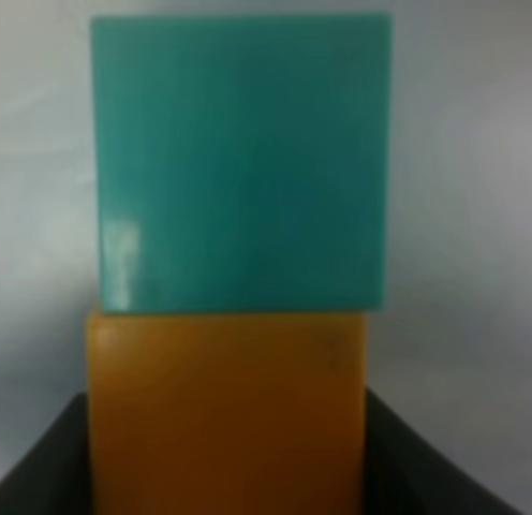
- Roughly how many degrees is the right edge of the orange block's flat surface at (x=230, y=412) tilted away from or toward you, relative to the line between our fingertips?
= 0 degrees
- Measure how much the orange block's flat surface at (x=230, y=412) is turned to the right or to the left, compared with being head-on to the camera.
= To the right by 5 degrees
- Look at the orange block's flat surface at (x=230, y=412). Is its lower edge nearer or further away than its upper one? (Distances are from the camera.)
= Further away
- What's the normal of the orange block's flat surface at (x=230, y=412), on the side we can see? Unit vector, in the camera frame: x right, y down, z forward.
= [0.14, 0.18, -0.97]
